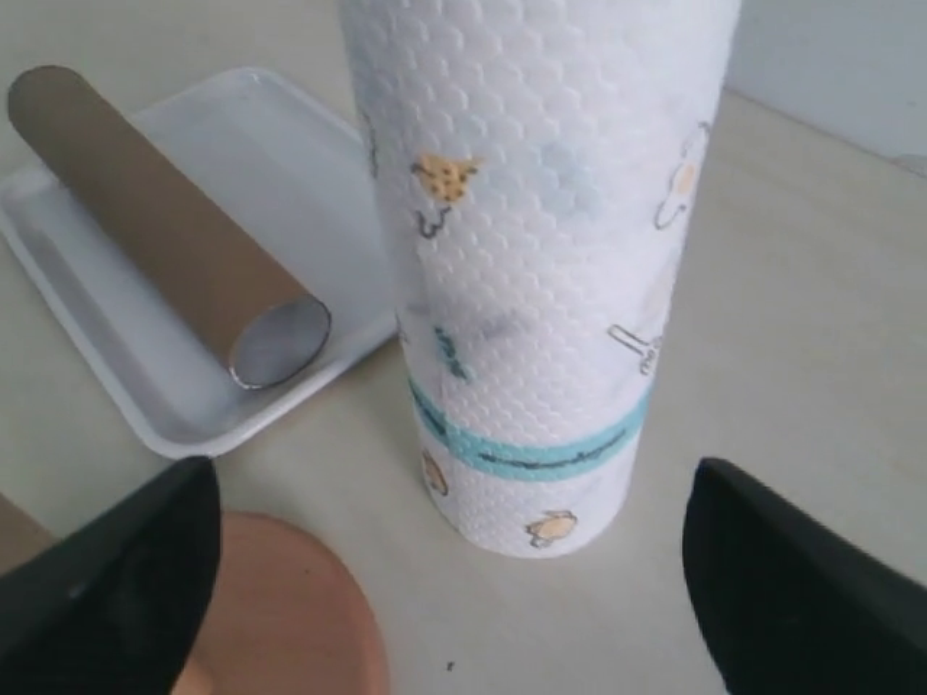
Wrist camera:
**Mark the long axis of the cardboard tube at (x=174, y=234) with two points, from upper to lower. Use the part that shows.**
(x=29, y=70) and (x=297, y=372)

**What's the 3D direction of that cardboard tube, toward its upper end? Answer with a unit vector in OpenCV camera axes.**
(-0.65, -0.59, 0.47)

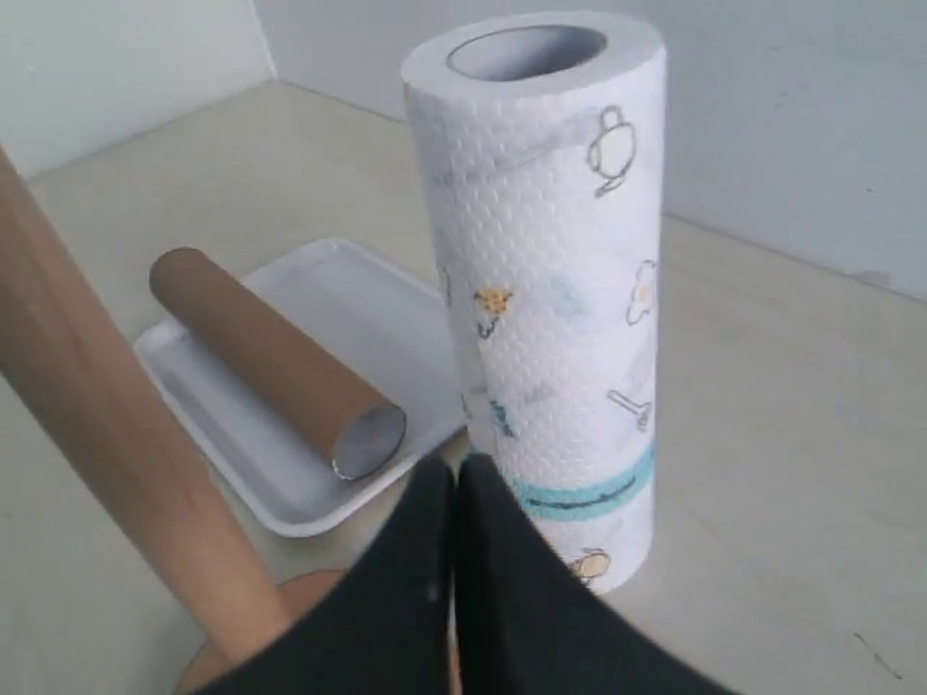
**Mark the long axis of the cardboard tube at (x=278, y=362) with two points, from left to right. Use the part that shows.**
(x=160, y=257) and (x=387, y=460)

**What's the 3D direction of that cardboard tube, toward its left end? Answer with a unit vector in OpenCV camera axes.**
(-0.66, -0.43, 0.62)

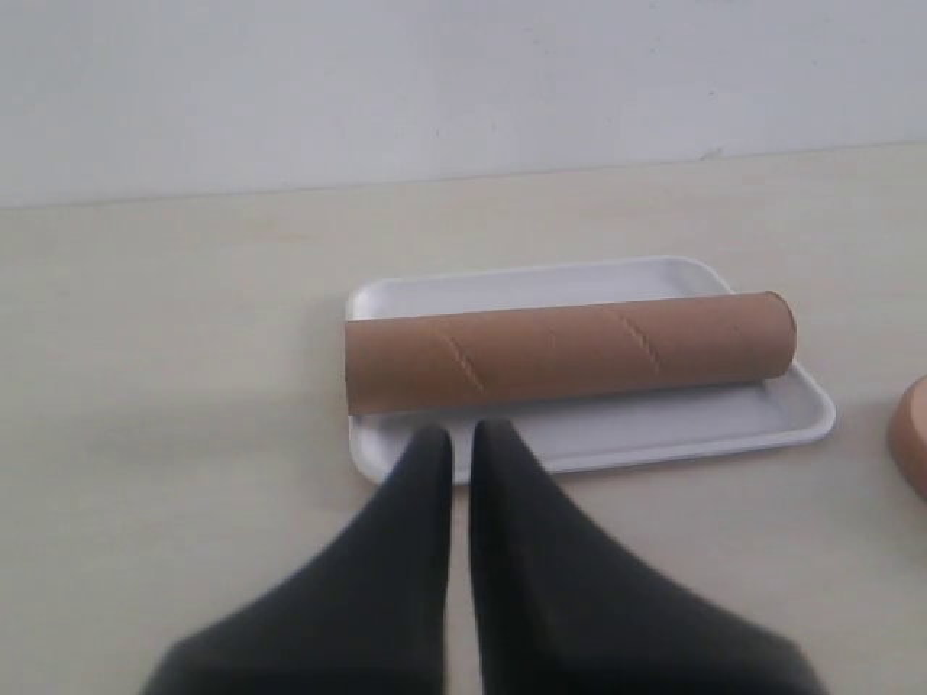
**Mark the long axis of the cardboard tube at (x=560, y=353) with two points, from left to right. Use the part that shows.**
(x=345, y=368) and (x=796, y=338)

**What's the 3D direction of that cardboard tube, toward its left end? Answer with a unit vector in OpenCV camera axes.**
(-0.98, 0.06, -0.16)

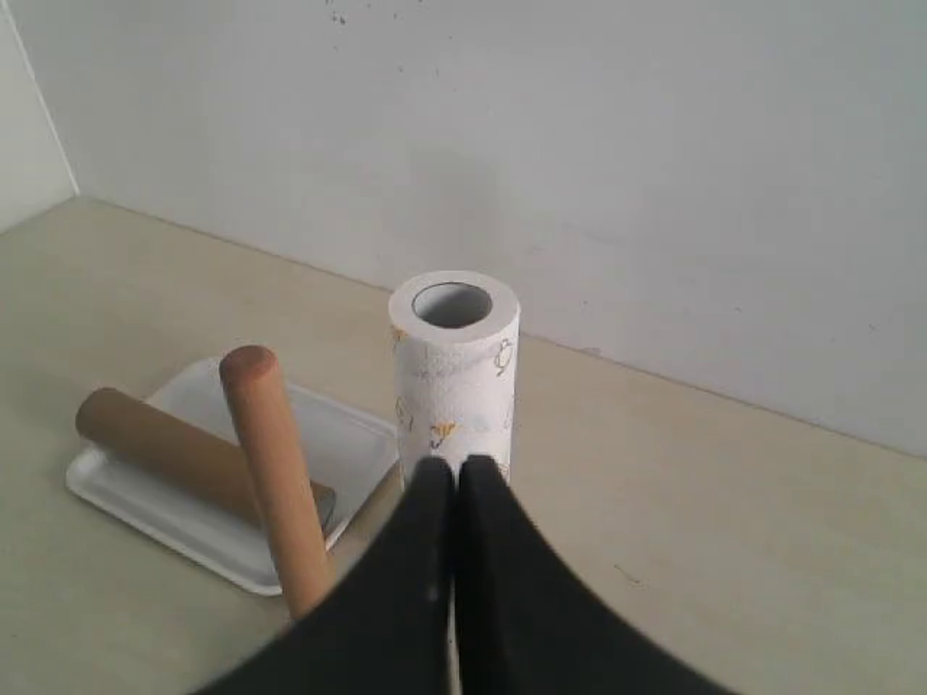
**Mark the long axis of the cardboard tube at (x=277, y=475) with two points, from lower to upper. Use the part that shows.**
(x=315, y=611) and (x=241, y=347)

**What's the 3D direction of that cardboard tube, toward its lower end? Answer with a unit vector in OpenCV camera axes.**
(0.04, 0.78, 0.62)

